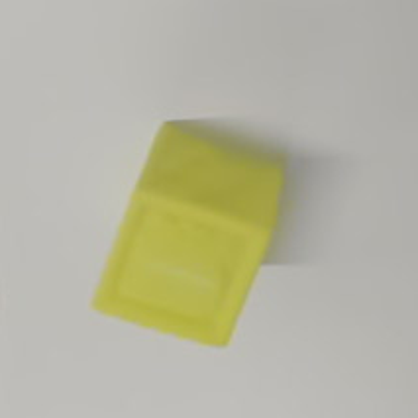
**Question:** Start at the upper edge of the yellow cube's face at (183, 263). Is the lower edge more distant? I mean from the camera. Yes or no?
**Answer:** Yes.

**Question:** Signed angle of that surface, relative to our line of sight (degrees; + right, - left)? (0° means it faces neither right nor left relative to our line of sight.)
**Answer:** 3

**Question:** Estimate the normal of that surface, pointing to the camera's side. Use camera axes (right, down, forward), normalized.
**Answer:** (0.06, 0.52, -0.85)

